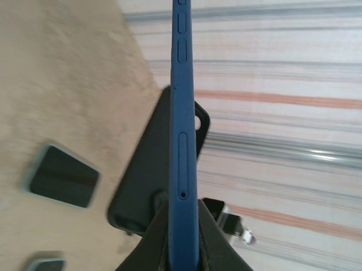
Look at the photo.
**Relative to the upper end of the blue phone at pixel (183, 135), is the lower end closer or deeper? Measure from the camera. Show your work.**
Ends: lower (183, 270); upper (182, 0)
Axis, upper to lower (right, down, forward): (0.00, 0.94, -0.35)
Result: Closer.

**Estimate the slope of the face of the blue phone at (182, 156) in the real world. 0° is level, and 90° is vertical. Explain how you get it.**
Normal (right, down, forward): (-0.01, -0.35, -0.94)
Up: (0.95, 0.12, -0.28)
Result: 77 deg.

